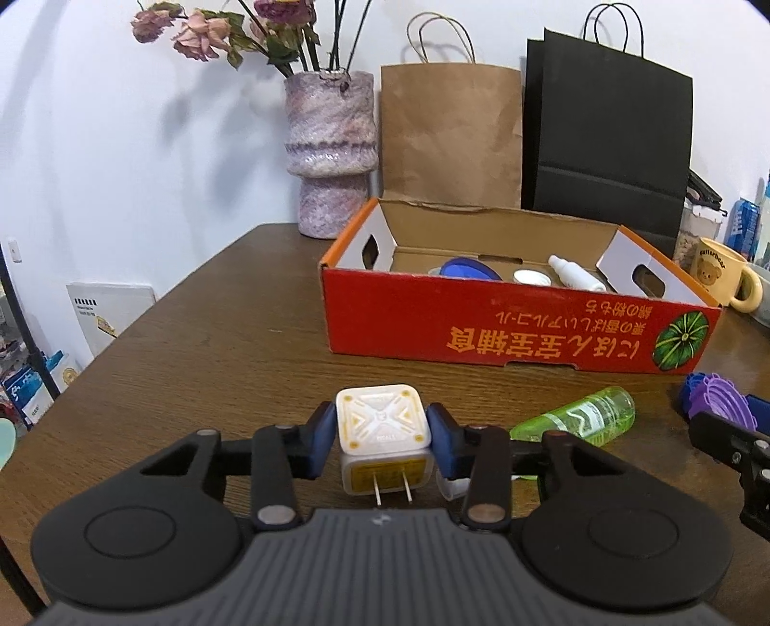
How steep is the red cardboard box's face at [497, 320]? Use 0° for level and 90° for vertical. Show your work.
Normal (right, down, forward): [-0.13, 0.54, -0.83]
Up: [0.01, -0.86, -0.50]
Result: 87°
